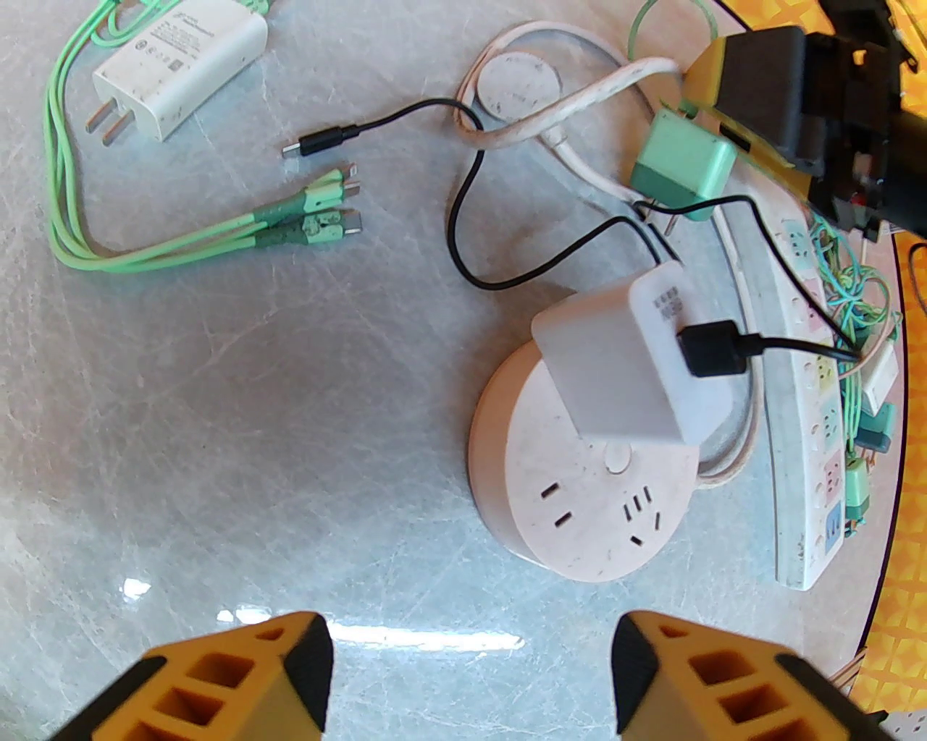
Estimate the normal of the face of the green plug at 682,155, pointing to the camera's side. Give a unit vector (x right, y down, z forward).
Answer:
x=-0.45, y=0.19, z=-0.87
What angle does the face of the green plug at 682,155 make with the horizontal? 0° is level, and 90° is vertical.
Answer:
54°.
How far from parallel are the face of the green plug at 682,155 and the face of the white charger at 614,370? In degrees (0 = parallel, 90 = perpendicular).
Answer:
36°.
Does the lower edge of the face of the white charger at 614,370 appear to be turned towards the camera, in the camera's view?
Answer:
No.
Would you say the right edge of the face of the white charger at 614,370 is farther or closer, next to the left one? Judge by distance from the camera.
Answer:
Closer.
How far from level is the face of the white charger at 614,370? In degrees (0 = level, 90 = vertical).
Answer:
88°.
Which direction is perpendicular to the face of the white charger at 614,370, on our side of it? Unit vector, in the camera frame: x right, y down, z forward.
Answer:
x=-0.78, y=0.46, z=-0.43
